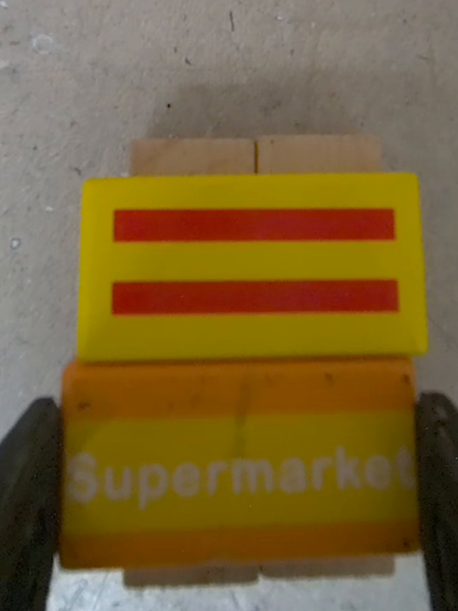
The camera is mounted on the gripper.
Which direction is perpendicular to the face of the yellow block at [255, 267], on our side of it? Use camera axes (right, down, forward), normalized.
[0.03, 0.17, -0.99]
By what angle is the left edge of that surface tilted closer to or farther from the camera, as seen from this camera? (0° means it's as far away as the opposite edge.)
4 degrees closer to the camera
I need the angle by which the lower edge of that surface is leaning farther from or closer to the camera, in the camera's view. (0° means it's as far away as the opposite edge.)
6 degrees farther from the camera
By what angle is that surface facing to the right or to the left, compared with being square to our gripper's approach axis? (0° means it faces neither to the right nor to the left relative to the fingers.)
2 degrees to the right
